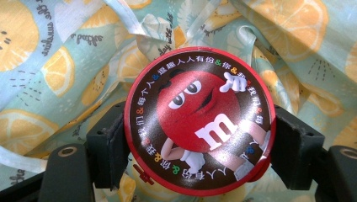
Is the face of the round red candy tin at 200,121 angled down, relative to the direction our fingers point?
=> nope
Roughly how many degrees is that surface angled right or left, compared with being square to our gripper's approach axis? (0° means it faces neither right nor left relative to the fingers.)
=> 1 deg left
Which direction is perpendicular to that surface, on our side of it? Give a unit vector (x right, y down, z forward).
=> x=-0.01, y=-0.21, z=-0.98
